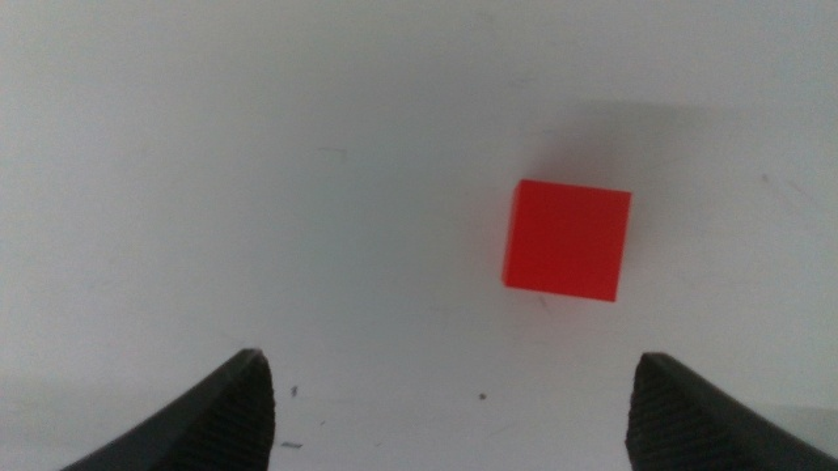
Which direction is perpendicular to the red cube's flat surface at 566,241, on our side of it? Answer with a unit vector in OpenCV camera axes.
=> (-0.10, -0.03, -0.99)
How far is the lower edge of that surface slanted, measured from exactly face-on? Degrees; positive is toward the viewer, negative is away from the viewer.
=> 1
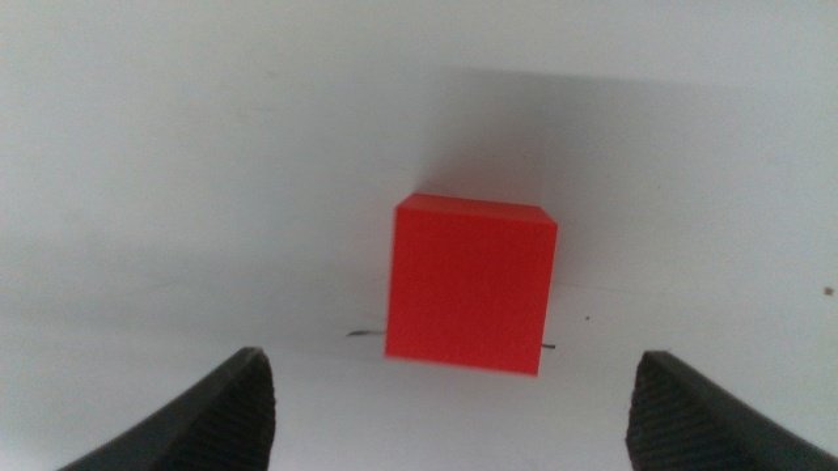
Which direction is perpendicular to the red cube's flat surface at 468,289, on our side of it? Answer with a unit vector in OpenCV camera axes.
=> (-0.12, 0.18, -0.98)
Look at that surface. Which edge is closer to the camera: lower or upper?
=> Upper
